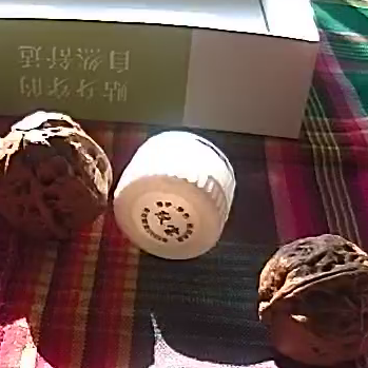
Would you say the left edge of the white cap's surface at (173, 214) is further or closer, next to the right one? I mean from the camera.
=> Further.
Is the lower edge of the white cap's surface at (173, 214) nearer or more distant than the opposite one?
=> More distant.
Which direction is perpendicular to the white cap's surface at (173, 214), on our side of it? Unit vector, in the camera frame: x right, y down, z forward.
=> (-0.23, 0.56, -0.79)
